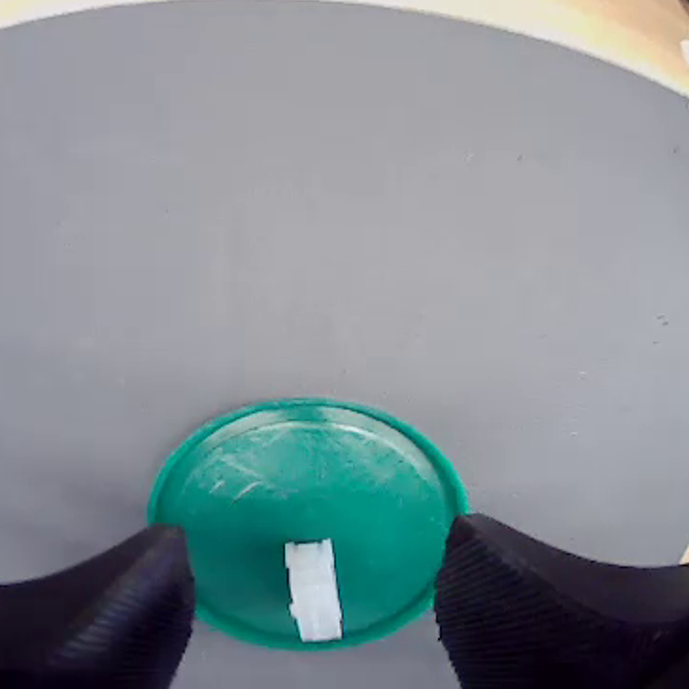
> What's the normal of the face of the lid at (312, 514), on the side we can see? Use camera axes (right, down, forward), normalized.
x=0.05, y=0.06, z=-1.00
